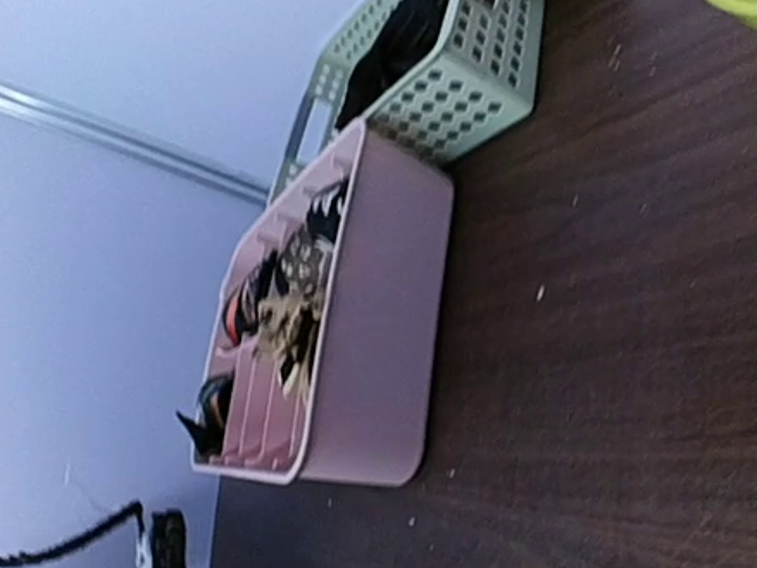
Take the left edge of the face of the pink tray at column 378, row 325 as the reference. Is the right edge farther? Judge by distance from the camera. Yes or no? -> yes
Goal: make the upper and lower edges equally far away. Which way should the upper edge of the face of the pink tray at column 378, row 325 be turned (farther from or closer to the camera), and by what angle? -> turn it 11° closer to the camera
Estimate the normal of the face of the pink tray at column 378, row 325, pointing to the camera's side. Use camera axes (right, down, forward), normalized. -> [0.57, -0.21, -0.79]
